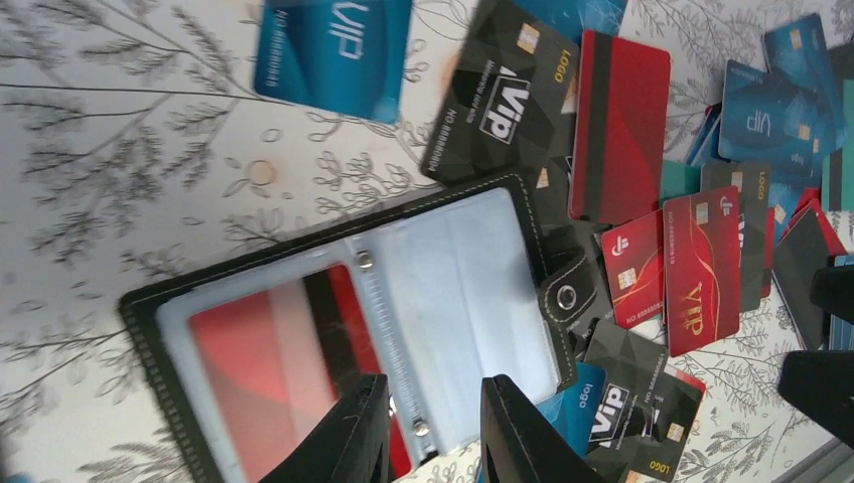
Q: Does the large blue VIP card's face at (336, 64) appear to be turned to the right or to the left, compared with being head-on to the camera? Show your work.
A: Normal (right, down, forward): (0.38, 0.05, -0.93)
Result: To the right.
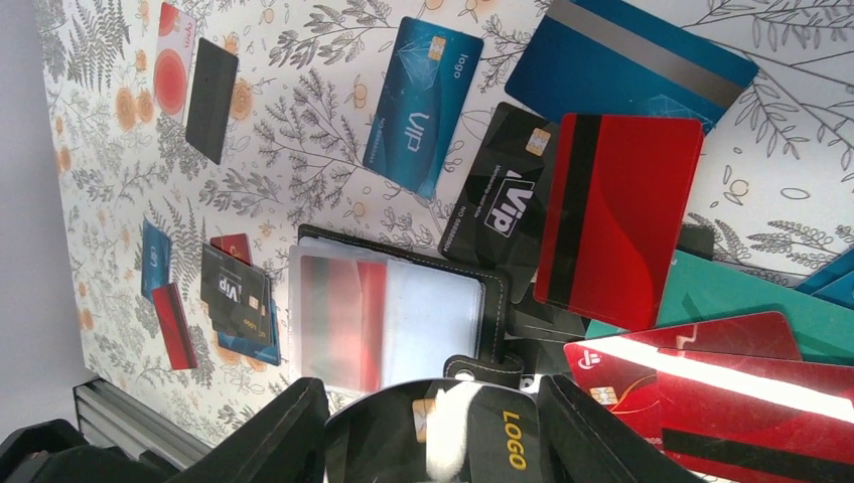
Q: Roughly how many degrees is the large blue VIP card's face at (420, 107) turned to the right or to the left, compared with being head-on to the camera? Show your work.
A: Normal (right, down, forward): (-0.55, 0.14, -0.82)
Result: To the left by 35 degrees.
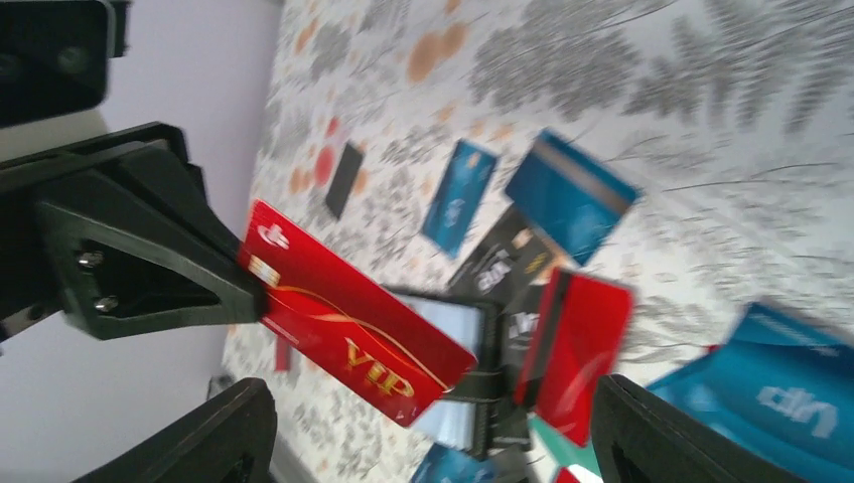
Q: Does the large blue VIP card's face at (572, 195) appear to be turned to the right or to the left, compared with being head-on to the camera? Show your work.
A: Normal (right, down, forward): (-0.77, -0.15, -0.62)
Result: To the left.
